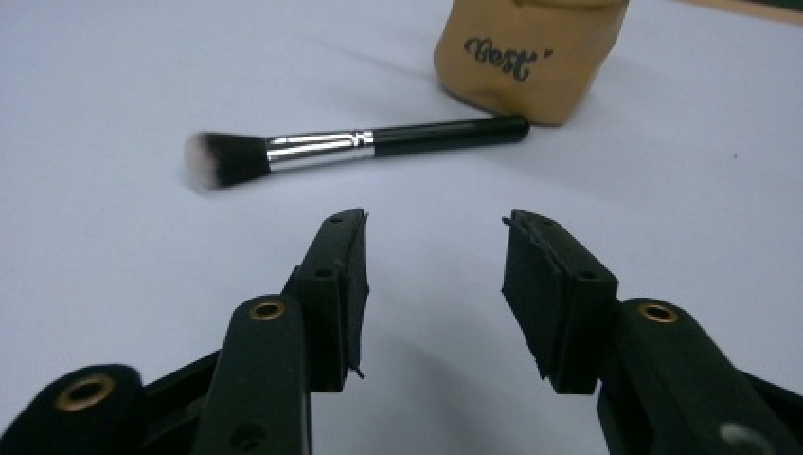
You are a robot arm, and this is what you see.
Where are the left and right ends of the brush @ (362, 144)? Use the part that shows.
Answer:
(187, 164) and (529, 126)
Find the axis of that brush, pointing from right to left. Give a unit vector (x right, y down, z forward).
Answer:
[-0.98, 0.14, -0.16]
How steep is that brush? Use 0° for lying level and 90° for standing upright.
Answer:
1°
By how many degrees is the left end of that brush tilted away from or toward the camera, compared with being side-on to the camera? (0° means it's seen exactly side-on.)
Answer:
6° toward
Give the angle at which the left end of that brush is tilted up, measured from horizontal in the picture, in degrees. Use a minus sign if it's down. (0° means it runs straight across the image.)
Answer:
-6
